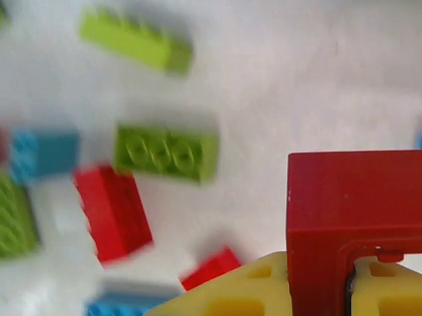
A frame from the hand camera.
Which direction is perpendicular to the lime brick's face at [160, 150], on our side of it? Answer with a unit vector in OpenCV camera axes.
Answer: (-0.40, 0.15, -0.90)
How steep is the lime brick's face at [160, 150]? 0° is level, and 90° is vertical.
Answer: 3 degrees
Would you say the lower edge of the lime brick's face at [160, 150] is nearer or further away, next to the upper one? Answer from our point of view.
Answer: further away
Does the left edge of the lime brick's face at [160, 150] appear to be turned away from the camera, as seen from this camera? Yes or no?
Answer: yes
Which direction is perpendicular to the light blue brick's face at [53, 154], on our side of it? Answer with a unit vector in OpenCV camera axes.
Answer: (0.91, 0.11, -0.39)
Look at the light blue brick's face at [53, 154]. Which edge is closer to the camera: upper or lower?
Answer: upper
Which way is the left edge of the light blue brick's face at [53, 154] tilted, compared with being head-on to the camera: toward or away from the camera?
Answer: toward
